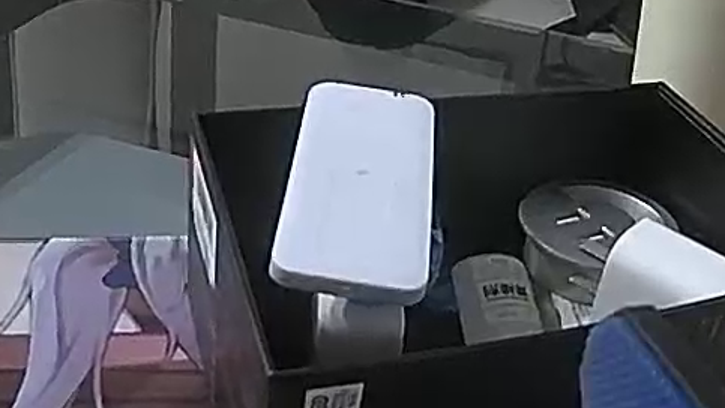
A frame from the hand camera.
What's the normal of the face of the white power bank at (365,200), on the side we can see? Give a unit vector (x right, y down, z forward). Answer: (0.15, -0.74, -0.65)
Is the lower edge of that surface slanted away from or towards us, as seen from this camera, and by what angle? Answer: 49° towards
